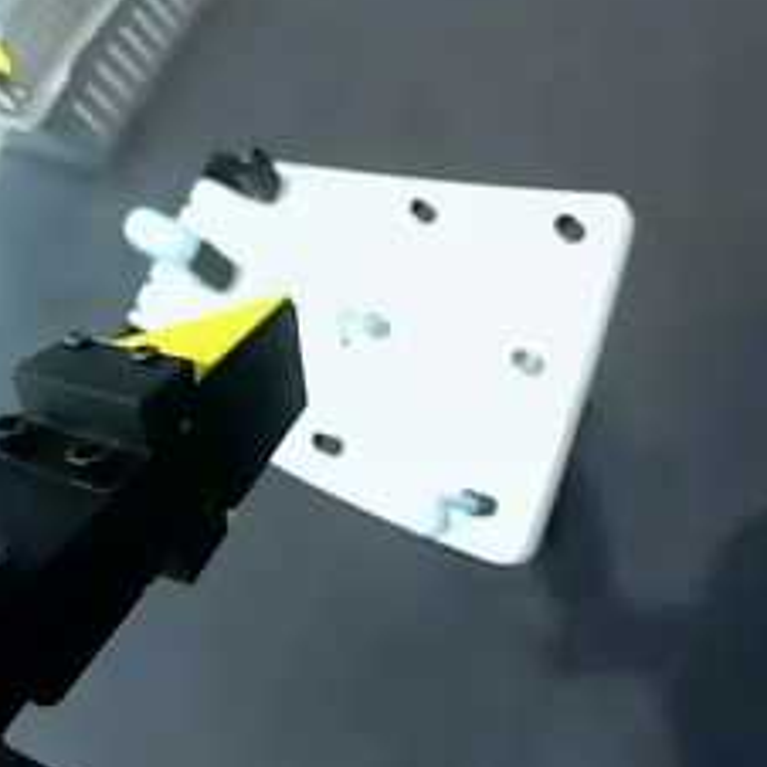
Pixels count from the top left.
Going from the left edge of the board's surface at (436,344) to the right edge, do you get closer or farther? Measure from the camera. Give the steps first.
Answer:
Normal (right, down, forward): (-0.57, -0.30, -0.76)
Result: Closer
